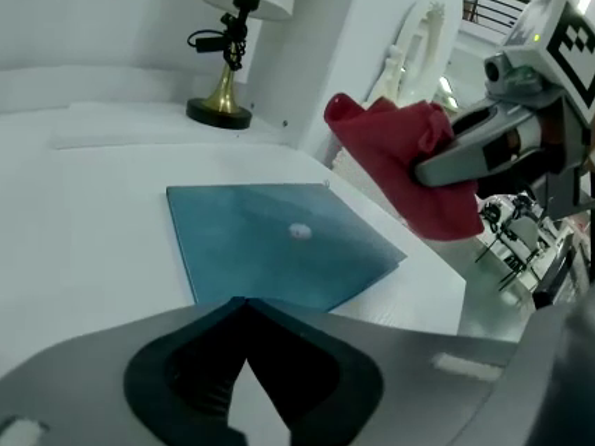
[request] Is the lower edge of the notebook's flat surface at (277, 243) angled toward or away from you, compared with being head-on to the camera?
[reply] Toward me
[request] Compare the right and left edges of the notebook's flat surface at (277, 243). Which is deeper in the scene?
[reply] The right edge
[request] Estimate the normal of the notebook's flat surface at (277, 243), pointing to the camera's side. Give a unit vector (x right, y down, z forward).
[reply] [0.39, -0.73, -0.55]
